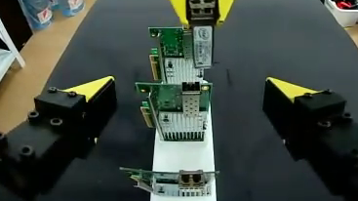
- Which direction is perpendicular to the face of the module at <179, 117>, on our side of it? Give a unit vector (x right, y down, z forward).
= [-0.03, 0.85, -0.53]
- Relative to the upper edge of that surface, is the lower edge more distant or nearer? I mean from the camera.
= more distant
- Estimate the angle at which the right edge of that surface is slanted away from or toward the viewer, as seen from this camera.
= 3 degrees toward
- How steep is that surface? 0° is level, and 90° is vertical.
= 89 degrees
